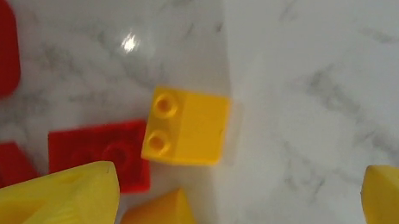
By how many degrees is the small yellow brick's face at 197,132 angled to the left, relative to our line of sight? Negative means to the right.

-34

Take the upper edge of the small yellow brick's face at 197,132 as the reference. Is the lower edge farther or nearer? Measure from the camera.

farther

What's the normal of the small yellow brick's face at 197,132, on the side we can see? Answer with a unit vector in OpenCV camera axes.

[0.55, 0.16, -0.82]

